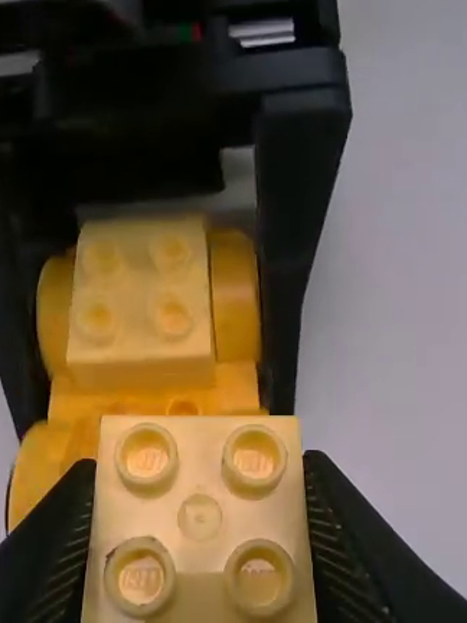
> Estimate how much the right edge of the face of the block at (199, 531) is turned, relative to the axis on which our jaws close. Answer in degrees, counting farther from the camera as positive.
-2
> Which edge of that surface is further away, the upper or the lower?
The upper edge
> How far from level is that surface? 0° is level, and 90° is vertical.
1 degree
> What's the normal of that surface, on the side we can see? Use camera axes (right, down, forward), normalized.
(0.02, -0.49, -0.87)
